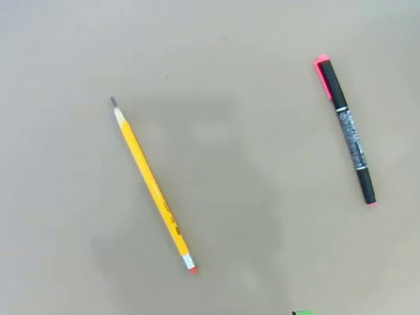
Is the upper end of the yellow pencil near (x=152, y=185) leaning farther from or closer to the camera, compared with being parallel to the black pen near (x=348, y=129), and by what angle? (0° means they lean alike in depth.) Farther by 1 deg
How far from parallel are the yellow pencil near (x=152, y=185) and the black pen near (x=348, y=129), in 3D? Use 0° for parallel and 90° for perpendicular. 3 deg
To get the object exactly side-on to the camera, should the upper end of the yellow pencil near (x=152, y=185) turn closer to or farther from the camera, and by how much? 0 deg
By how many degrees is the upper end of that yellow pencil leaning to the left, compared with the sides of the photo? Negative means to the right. 26
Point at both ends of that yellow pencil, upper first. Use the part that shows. (x=111, y=97) and (x=194, y=273)
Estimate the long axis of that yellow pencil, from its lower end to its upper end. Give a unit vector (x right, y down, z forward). [-0.42, -0.91, 0.00]
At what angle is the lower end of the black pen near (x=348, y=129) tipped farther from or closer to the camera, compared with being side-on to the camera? Farther by 4 deg
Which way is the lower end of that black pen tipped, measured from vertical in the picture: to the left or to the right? Right
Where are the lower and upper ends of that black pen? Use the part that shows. (x=372, y=205) and (x=319, y=55)
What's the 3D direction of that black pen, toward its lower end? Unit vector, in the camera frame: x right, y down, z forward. [0.38, 0.93, 0.01]
